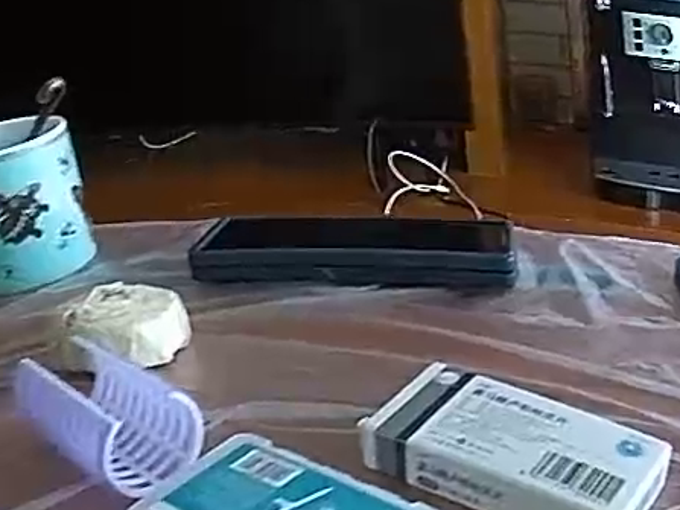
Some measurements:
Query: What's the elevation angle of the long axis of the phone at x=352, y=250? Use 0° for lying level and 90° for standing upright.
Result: 0°
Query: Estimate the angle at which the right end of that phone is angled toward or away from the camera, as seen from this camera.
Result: 12° toward
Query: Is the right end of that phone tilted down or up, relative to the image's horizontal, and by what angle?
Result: 2° down
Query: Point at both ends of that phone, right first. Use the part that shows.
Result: x=516, y=260 and x=188, y=249
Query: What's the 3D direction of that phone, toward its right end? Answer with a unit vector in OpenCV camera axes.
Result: (0.98, 0.00, -0.21)
